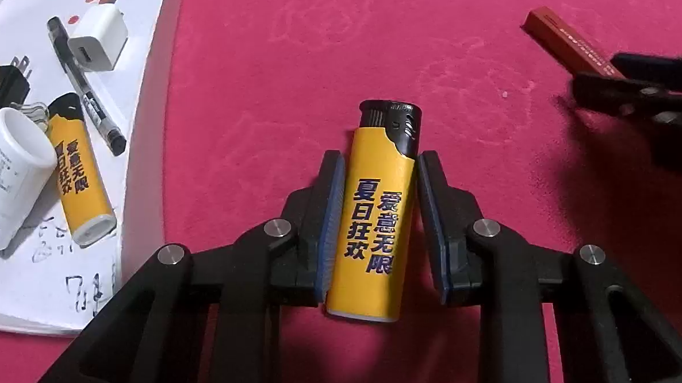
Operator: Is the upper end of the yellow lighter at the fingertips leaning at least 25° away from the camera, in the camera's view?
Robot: No
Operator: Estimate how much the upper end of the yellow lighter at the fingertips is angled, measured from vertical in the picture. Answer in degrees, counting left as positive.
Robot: -7
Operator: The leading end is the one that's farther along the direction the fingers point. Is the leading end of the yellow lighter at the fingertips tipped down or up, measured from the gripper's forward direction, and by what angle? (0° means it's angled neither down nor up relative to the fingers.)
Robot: Up by 39°
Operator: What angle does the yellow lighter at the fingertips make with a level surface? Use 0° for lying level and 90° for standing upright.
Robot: 6°
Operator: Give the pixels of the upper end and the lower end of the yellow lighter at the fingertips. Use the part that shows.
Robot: 391,99 and 363,321
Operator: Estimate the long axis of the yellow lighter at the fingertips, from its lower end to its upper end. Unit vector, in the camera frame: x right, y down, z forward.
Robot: (0.16, -0.95, 0.28)
